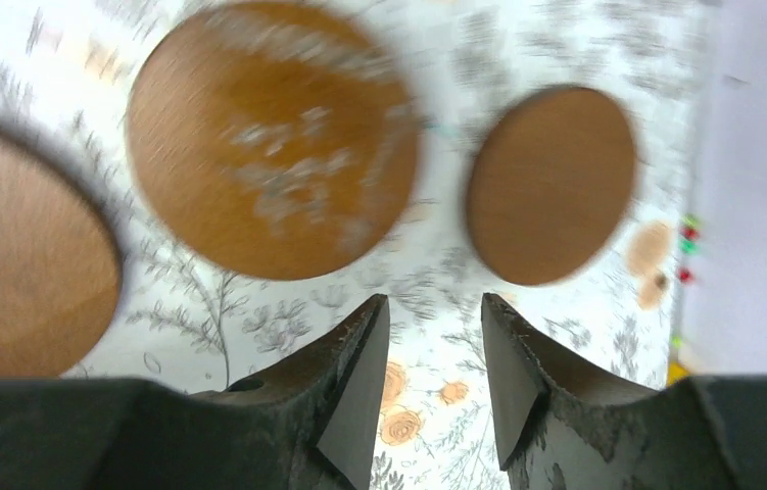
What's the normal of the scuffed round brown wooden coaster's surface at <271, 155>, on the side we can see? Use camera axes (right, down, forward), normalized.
(0.30, 0.39, -0.87)

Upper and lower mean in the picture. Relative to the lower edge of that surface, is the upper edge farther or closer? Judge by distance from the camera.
closer

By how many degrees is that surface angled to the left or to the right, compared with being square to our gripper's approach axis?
26° to the right

